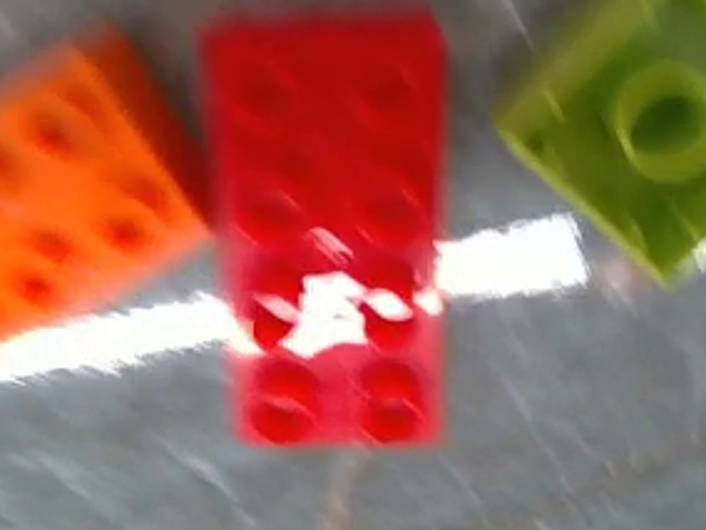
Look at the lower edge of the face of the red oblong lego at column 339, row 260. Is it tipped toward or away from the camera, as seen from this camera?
away
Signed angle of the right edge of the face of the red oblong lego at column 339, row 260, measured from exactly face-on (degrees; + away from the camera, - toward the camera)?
-4
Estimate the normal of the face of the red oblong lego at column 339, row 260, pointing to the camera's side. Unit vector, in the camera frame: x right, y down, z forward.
[-0.05, 0.38, -0.92]
